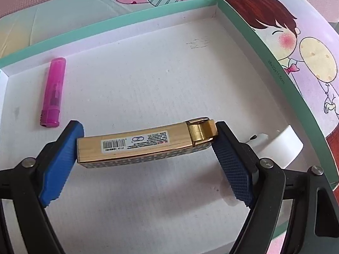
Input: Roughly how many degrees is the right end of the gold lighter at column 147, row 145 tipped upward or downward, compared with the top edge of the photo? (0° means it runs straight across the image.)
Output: 11 degrees up
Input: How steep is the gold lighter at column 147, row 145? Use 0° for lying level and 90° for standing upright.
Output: 5 degrees
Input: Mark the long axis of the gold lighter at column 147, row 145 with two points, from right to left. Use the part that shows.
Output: column 216, row 128 and column 76, row 155
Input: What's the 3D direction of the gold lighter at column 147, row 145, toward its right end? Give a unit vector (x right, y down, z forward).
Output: [0.96, -0.21, 0.16]
